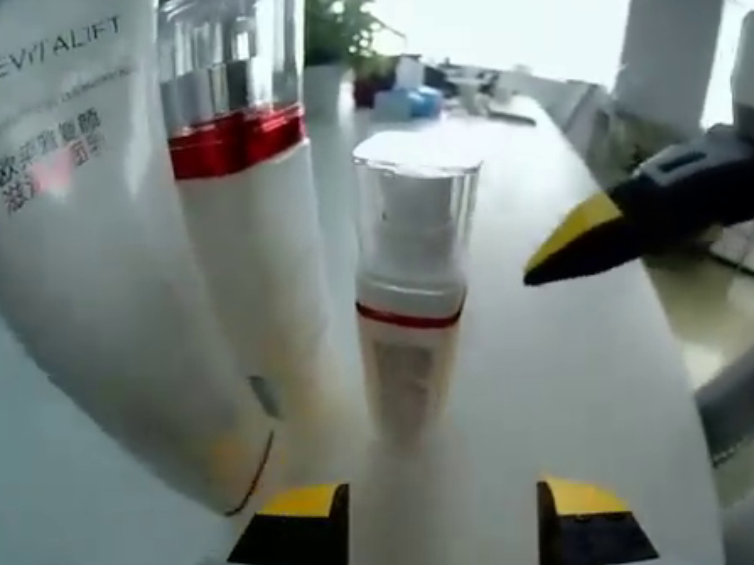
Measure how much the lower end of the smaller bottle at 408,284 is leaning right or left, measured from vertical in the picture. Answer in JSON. {"direction": "left", "degrees": 3}
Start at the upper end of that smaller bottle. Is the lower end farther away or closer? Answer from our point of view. farther away
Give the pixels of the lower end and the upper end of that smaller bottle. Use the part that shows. 402,439 and 417,130
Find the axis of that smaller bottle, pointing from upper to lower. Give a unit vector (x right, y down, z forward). [0.01, 0.86, 0.51]
